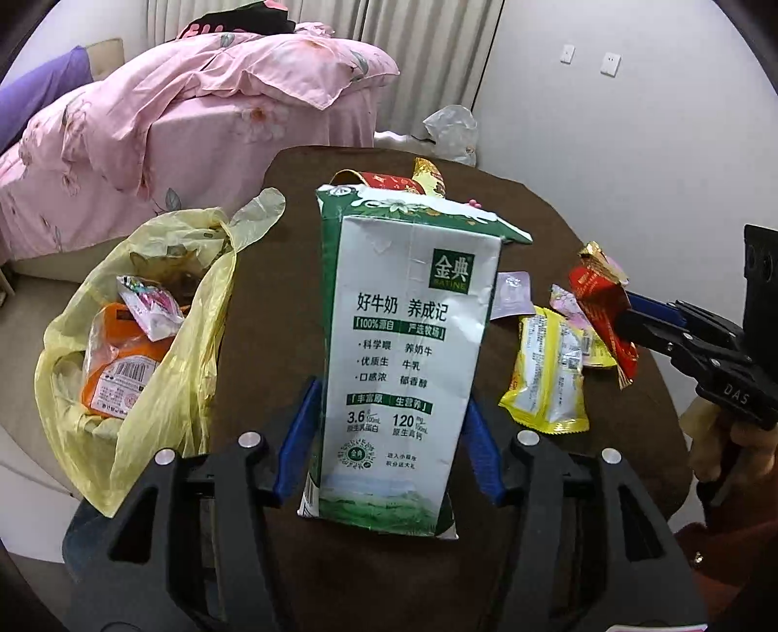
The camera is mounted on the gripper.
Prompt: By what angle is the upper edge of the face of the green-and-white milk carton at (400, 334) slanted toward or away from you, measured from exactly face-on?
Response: toward by 9°

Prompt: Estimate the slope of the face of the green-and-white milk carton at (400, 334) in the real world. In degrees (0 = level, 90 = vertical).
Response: 47°

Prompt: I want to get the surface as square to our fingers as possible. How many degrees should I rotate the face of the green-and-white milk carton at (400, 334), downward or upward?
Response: turn it down by 11°

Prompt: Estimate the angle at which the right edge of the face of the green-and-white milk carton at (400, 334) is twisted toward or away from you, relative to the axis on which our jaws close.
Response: toward by 6°

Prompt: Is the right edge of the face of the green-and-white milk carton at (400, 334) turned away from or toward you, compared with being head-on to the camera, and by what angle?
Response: toward by 2°

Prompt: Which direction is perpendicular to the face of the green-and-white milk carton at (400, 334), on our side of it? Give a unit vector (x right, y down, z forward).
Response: [-0.08, 0.10, -0.99]

